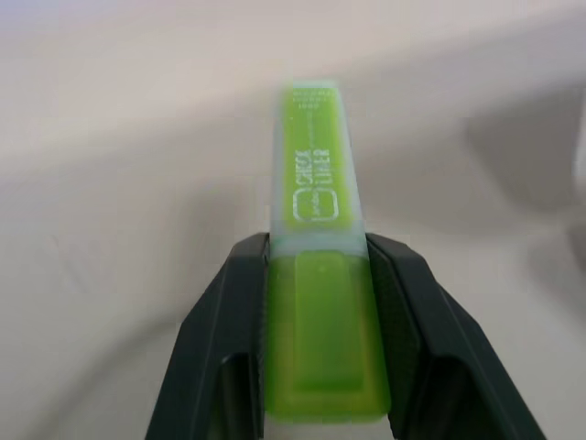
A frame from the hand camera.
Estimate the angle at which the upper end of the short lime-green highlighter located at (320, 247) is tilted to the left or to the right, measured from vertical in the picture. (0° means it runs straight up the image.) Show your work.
Ends: upper (312, 82); lower (328, 422)
Result: 3 degrees left

